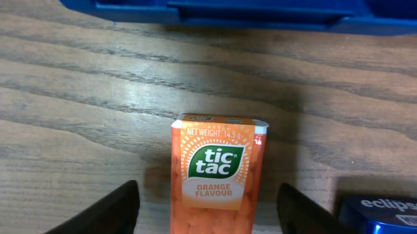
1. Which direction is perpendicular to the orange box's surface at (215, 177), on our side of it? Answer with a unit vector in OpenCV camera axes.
(0.00, 0.19, -0.98)
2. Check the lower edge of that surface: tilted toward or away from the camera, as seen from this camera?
away from the camera
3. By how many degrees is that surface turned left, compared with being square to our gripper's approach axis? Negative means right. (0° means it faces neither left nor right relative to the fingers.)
-2
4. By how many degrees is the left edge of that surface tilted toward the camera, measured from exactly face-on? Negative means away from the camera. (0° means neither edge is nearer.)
2
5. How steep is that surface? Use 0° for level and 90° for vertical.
2°
